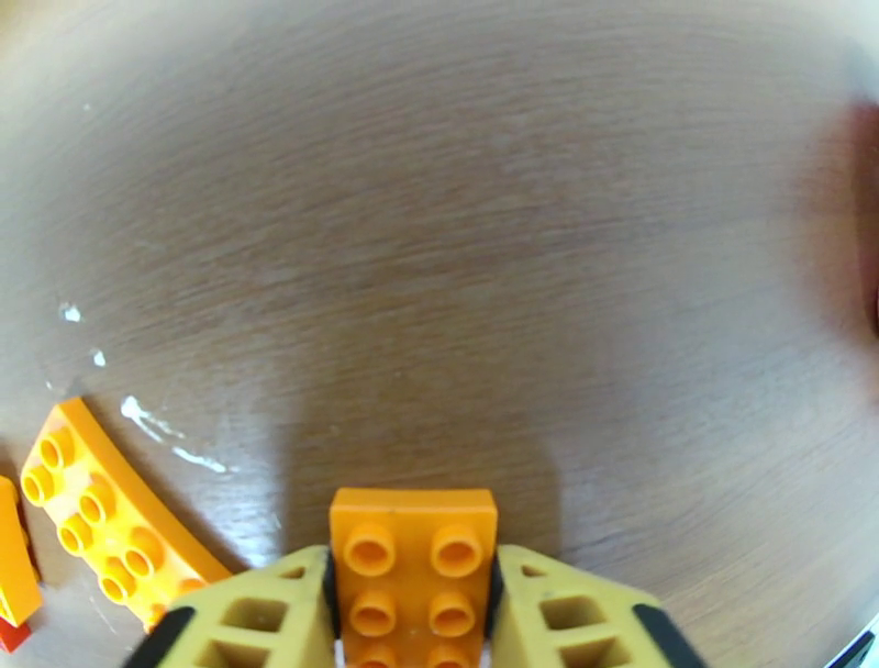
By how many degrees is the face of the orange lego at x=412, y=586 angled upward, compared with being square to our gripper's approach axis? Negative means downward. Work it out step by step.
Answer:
Normal (right, down, forward): [0.07, -0.04, -1.00]
Fingers: [-0.03, -0.45, 0.89]
Result: 29
